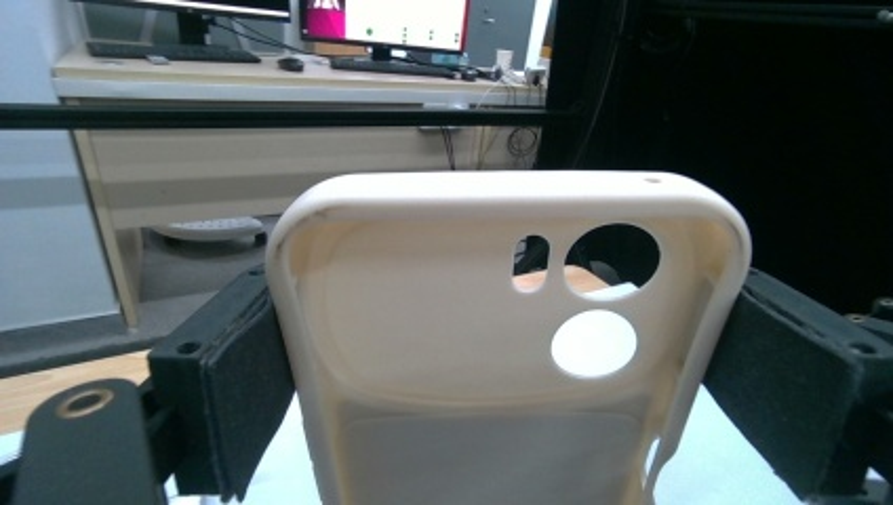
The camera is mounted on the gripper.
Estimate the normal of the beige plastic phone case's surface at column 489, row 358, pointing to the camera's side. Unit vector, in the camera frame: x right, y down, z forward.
x=0.05, y=0.39, z=-0.92
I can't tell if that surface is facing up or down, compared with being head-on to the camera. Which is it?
down
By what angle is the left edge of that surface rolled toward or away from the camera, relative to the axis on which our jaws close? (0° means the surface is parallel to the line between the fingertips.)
3° toward the camera
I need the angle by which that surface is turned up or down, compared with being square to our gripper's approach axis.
4° down
